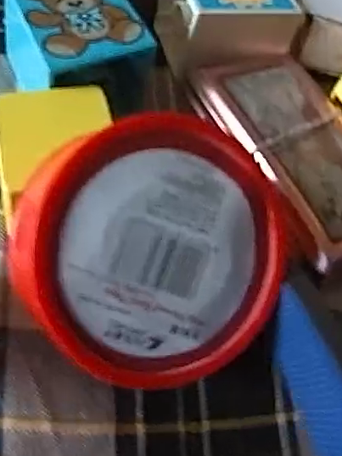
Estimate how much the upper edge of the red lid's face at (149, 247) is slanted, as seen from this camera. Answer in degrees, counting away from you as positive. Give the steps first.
Normal (right, down, forward): [0.39, 0.04, -0.92]
Result: -5

